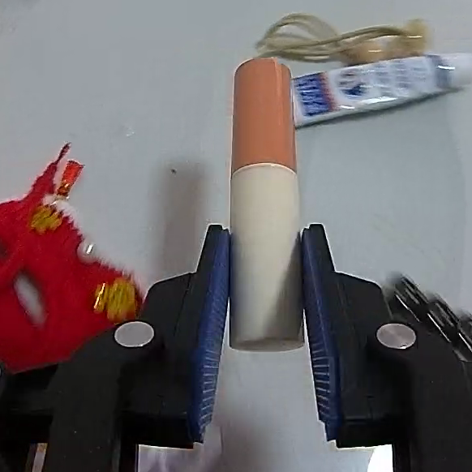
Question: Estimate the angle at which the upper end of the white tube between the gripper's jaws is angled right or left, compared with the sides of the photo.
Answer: left by 1 degree

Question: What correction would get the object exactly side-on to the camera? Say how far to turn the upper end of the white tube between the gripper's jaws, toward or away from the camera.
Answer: turn it toward the camera by 21 degrees

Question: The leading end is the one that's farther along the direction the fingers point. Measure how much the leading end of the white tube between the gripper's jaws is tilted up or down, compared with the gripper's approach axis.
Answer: up by 39 degrees

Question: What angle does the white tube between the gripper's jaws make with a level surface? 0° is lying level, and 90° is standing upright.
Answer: 0 degrees

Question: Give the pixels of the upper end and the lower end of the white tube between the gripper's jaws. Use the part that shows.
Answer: (263, 163) and (268, 350)

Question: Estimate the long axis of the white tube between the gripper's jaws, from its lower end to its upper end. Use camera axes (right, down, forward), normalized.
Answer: x=0.01, y=-0.92, z=0.38

